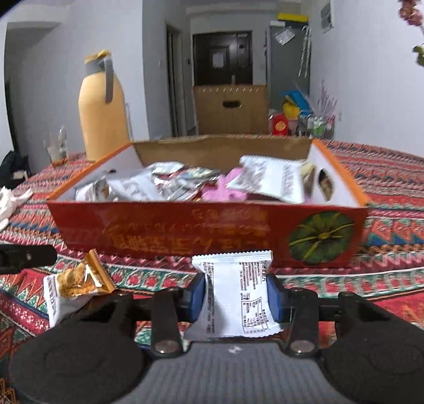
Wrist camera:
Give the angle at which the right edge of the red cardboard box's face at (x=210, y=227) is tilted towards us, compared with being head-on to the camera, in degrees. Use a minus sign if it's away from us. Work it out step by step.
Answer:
Normal (right, down, forward): (-0.17, 0.54, -0.83)
Result: 12
